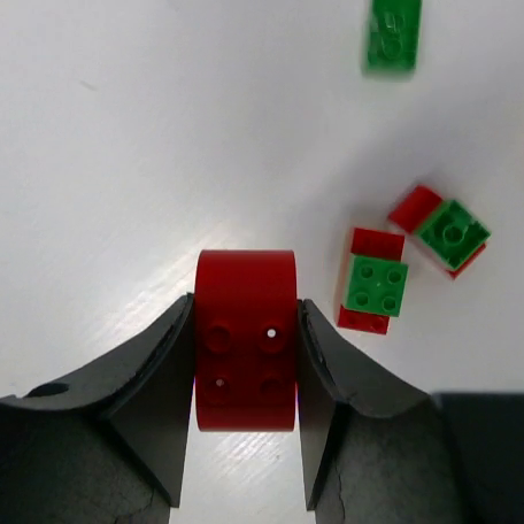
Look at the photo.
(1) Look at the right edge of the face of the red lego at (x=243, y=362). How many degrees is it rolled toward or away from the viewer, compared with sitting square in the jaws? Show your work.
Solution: Normal (right, down, forward): x=0.00, y=0.14, z=-0.99
Line between the fingertips: x=1.00, y=0.01, z=-0.01
Result: Away by 1°
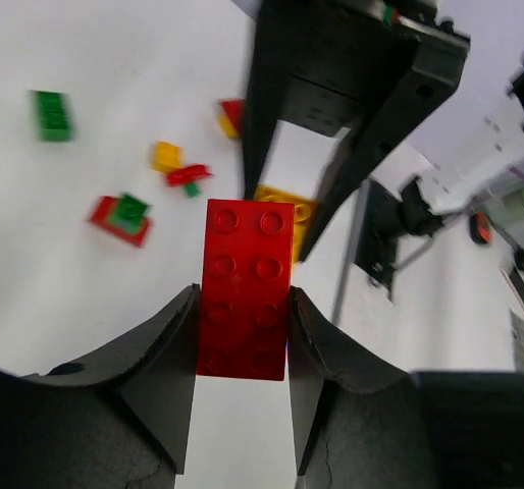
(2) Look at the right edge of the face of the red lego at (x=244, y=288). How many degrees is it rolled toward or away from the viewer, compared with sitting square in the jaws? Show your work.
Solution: Normal (right, down, forward): x=0.05, y=-0.10, z=-0.99
Line between the fingertips: x=1.00, y=0.01, z=0.00
Result: Away by 3°
